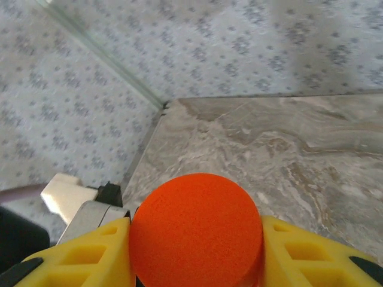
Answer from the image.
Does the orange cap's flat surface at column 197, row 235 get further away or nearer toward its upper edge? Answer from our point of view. Further away
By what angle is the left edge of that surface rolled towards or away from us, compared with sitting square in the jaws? 5 degrees away
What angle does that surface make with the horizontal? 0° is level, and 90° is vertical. 29 degrees
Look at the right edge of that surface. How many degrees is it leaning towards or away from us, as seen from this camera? 5 degrees towards
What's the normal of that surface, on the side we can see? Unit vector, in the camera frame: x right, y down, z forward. (-0.10, -0.60, -0.79)
